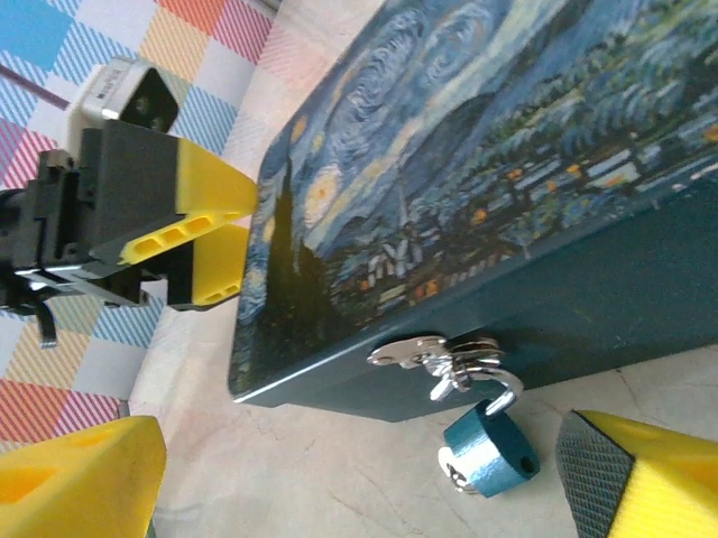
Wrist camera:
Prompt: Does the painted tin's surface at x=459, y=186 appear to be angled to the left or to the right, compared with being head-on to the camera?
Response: Left

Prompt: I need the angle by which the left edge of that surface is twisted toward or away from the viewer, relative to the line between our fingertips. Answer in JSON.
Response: {"direction": "away", "degrees": 51}

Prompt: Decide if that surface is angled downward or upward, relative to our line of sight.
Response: Up

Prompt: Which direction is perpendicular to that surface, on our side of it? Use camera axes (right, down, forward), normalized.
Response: [-0.78, -0.31, -0.54]

